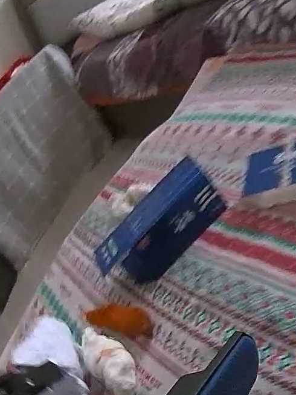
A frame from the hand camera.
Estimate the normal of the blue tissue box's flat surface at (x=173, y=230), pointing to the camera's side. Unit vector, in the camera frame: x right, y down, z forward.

[-0.01, 0.03, -1.00]

